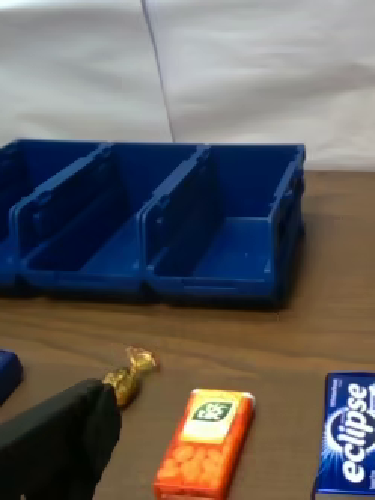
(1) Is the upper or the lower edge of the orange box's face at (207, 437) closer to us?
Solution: lower
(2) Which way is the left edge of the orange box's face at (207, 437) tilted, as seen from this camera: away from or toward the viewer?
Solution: away
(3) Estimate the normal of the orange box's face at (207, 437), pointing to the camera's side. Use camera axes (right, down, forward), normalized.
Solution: [-0.16, -0.84, -0.51]
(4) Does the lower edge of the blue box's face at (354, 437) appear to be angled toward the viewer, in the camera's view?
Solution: yes
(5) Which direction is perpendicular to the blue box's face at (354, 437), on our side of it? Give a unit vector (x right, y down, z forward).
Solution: [-0.16, -0.84, -0.51]
